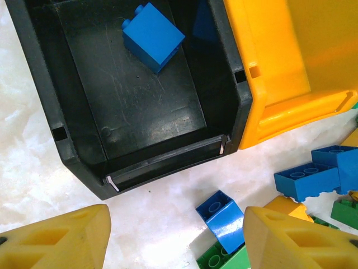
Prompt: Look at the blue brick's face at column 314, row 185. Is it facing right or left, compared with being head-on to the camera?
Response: right

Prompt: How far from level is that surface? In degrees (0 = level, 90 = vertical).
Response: 1 degree

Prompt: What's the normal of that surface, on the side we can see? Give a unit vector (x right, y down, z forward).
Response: (0.18, 0.03, -0.98)

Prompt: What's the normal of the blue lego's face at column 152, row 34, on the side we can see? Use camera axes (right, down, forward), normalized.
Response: (0.17, 0.03, -0.98)

